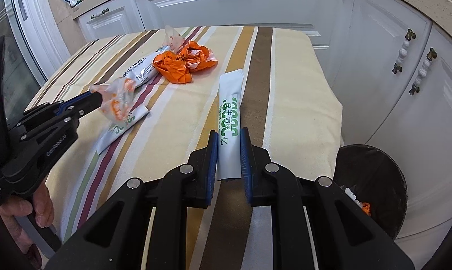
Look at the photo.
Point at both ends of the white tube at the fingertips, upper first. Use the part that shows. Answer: (229, 68) and (229, 180)
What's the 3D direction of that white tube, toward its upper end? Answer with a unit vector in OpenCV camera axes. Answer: x=0.02, y=-0.86, z=0.52
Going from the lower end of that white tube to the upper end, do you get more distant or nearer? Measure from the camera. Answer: More distant.
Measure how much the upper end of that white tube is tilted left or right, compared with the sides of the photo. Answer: 0°.
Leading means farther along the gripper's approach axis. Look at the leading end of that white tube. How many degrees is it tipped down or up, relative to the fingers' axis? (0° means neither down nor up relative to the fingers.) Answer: 30° up.
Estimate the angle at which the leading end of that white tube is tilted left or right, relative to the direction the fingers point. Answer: 1° right.
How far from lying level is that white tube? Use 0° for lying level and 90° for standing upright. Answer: 1°.
